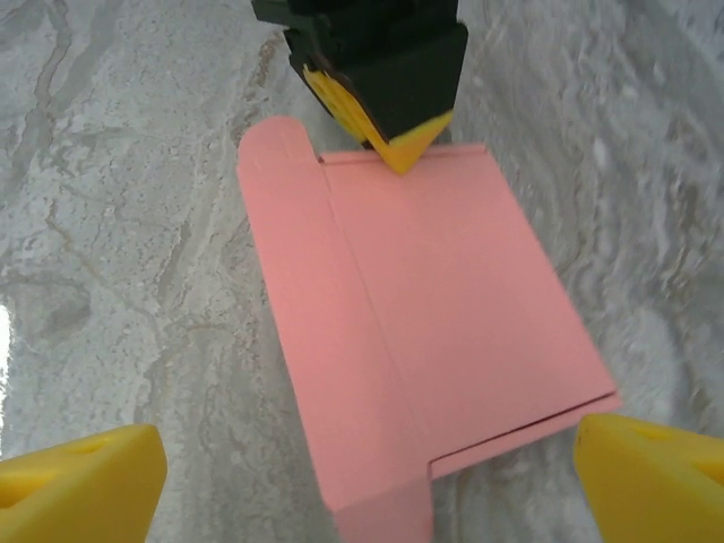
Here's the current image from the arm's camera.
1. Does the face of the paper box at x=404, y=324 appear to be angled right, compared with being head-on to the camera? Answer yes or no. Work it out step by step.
Normal (right, down, forward): x=0.30, y=-0.47, z=-0.83
Result: yes
